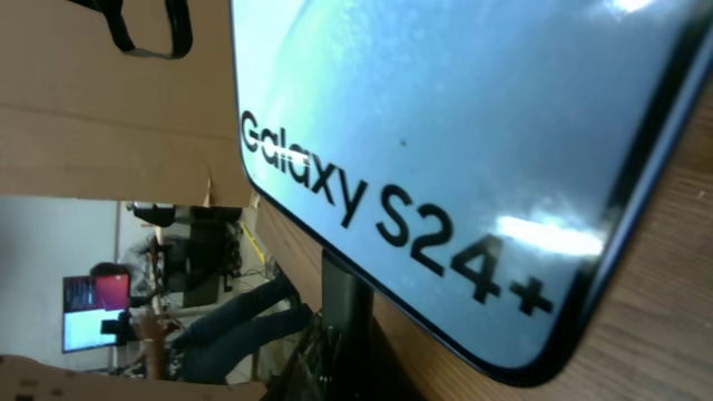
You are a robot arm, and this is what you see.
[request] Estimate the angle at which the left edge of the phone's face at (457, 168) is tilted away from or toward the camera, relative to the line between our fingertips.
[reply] away by 49 degrees
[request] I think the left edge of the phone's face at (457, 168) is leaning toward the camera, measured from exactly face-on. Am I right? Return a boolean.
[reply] false
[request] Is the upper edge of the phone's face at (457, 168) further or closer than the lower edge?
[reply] closer
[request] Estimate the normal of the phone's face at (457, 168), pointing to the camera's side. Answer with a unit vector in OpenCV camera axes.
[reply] [-0.76, 0.22, -0.62]
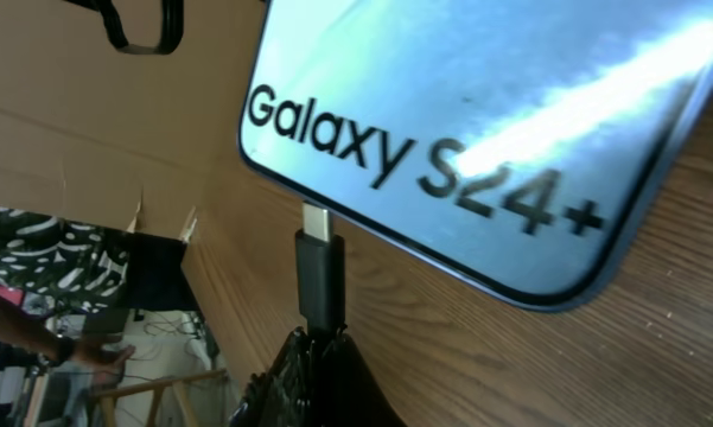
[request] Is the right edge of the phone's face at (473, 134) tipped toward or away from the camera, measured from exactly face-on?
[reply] toward
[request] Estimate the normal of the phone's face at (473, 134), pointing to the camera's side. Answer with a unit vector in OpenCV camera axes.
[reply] [-0.57, 0.00, -0.82]
